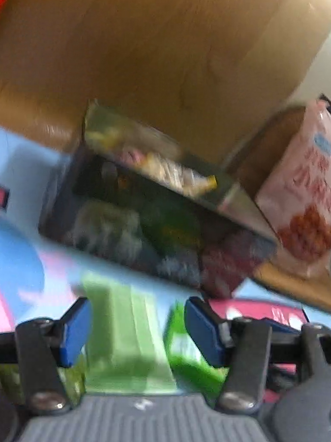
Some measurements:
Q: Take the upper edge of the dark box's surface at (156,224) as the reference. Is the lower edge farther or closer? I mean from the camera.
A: Farther.
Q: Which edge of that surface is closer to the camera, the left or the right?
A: Left.
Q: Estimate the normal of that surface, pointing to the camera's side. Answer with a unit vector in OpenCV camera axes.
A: x=0.19, y=0.58, z=-0.79
